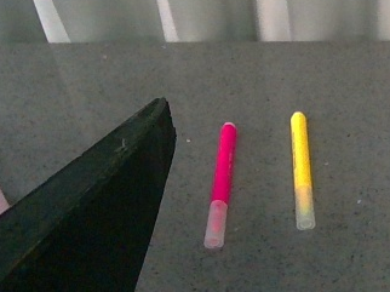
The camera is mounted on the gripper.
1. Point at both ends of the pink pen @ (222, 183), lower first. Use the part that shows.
(213, 248) and (230, 122)
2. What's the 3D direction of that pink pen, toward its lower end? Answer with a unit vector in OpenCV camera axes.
x=-0.13, y=0.72, z=-0.68
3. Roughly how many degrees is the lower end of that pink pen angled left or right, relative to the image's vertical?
8° left
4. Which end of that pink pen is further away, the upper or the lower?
upper
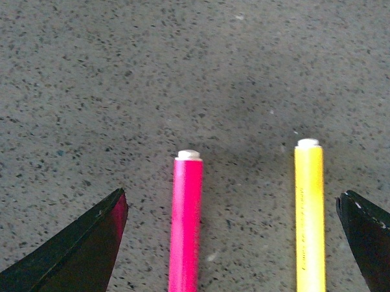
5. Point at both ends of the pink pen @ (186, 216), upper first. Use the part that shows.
(189, 150) and (182, 291)
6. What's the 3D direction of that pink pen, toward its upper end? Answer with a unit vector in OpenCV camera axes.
x=0.04, y=-1.00, z=0.07
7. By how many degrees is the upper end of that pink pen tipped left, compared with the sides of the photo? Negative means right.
-3
